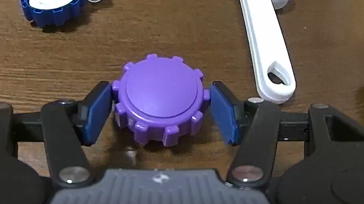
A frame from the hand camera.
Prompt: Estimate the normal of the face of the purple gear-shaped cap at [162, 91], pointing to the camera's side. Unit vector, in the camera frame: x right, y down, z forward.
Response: x=0.11, y=-0.51, z=-0.85

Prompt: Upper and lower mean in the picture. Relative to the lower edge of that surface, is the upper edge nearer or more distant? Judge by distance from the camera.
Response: More distant

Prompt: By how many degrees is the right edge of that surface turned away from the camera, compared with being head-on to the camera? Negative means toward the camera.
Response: 4

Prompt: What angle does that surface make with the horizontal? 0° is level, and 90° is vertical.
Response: 3°

